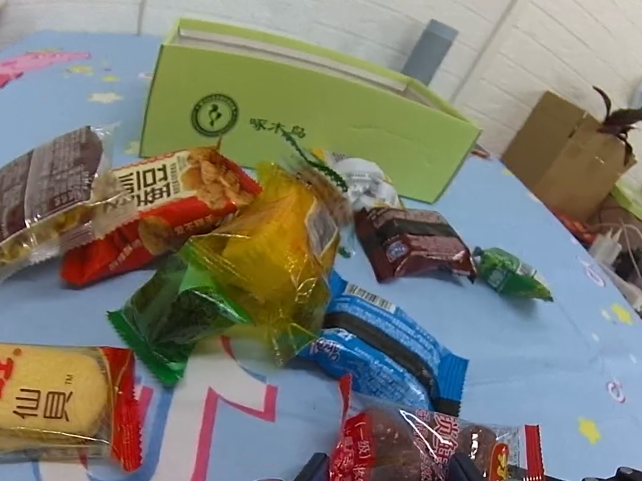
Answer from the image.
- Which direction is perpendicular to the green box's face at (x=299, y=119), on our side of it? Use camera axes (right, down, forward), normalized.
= x=0.25, y=0.60, z=-0.76
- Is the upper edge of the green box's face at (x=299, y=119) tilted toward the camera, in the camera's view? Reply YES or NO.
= YES
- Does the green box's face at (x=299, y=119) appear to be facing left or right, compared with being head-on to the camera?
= right
